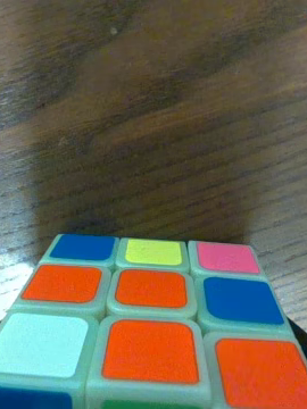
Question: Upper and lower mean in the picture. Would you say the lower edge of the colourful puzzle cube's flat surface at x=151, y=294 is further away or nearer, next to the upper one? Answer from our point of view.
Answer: Nearer.

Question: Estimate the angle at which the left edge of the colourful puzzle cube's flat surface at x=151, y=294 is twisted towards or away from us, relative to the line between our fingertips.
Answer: 3° towards.

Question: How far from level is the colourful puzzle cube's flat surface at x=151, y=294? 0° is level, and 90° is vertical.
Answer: 84°.

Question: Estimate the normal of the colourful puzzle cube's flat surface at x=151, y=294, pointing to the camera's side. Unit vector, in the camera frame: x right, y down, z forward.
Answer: [0.06, -0.92, -0.40]

